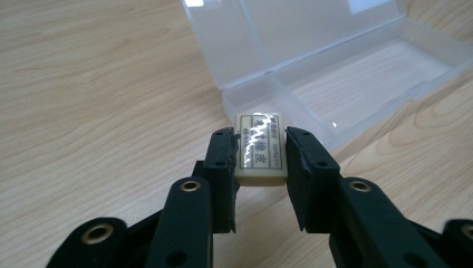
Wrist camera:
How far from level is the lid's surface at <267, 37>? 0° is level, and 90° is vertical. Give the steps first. Normal (right, down, forward): [0.38, 0.05, -0.92]
Up: [0.01, -0.60, -0.80]
Result: 44°.
